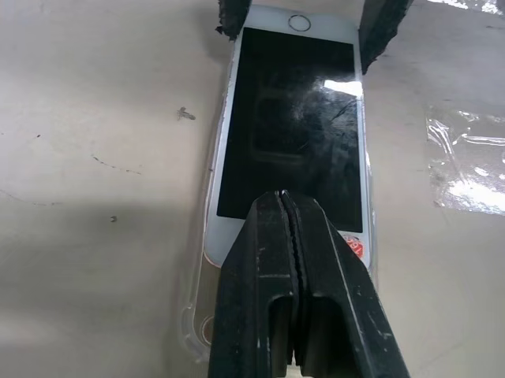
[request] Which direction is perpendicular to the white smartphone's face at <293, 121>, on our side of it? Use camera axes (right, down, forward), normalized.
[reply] [0.08, -0.35, -0.93]
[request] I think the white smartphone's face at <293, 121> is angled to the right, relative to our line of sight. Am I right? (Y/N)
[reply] Y
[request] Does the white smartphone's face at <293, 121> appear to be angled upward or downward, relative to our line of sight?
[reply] up
